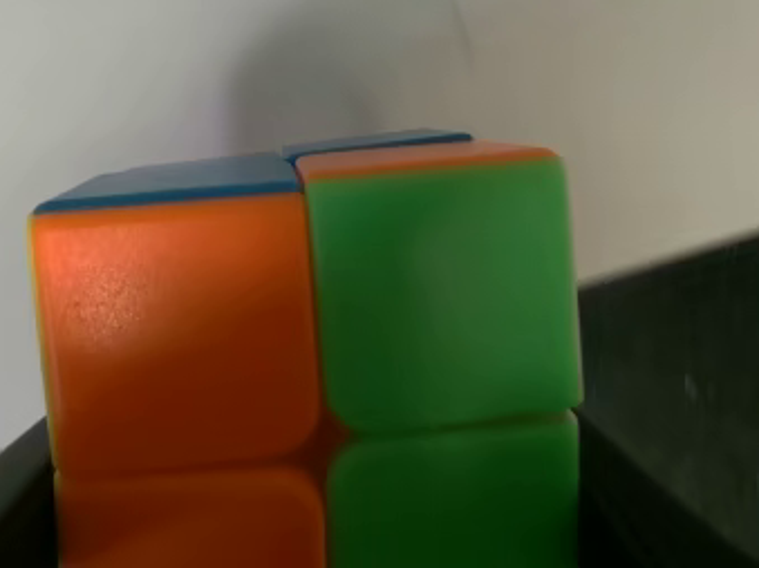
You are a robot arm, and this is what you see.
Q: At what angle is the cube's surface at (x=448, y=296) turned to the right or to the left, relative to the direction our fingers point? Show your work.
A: Normal (right, down, forward): x=0.12, y=0.18, z=-0.98
Fingers: x=-0.04, y=-0.60, z=0.80
Result: to the right by 3°
